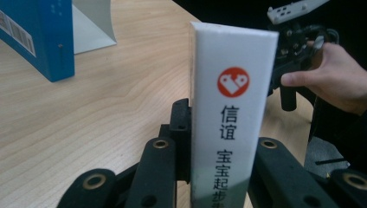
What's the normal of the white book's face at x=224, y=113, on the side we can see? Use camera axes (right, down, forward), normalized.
(-0.04, 0.40, -0.91)
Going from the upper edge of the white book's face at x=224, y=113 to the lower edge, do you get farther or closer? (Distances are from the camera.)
farther
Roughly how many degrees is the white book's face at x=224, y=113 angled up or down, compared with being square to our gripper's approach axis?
5 deg down
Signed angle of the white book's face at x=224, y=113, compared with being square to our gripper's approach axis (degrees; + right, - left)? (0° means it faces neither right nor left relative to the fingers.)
-2
